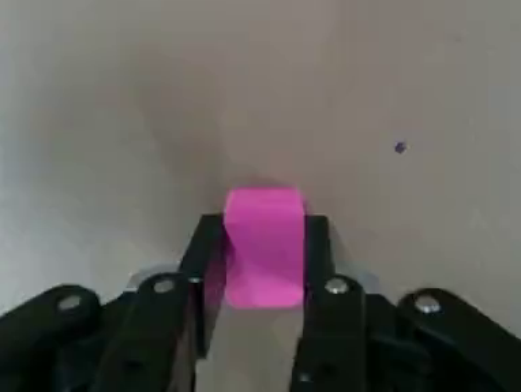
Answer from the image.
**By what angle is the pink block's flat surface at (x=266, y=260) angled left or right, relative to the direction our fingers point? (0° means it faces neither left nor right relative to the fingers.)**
Right by 5 degrees.

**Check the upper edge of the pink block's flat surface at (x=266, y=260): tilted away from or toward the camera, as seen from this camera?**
Toward.

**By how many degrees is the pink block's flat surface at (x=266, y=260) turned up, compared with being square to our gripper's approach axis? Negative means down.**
-2

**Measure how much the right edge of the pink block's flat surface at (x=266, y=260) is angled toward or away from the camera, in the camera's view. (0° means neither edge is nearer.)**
Away by 1 degree.

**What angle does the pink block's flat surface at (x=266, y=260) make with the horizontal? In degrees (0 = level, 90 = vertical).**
3 degrees.

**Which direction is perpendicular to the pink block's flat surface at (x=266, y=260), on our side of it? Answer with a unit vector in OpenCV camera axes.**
x=0.01, y=0.38, z=-0.92

